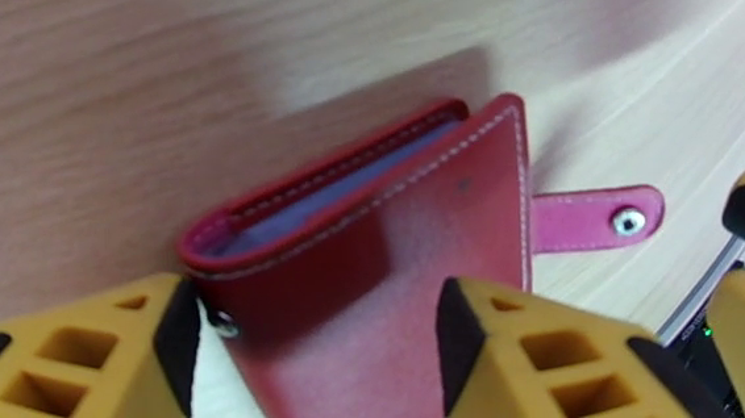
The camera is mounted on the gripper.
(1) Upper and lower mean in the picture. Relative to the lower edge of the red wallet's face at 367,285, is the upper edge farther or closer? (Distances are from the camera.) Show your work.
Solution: Normal (right, down, forward): x=0.56, y=0.40, z=-0.72
Result: Closer.
